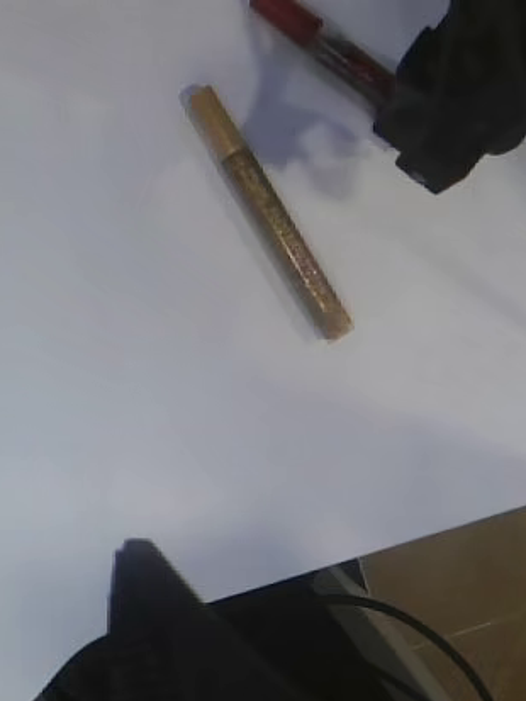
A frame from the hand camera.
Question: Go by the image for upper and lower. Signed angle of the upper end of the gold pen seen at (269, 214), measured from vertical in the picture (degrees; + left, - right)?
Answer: 31

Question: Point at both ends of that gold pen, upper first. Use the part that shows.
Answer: (196, 91) and (343, 336)

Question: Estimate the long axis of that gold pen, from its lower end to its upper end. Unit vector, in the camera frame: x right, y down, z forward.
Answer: (-0.50, -0.85, -0.19)

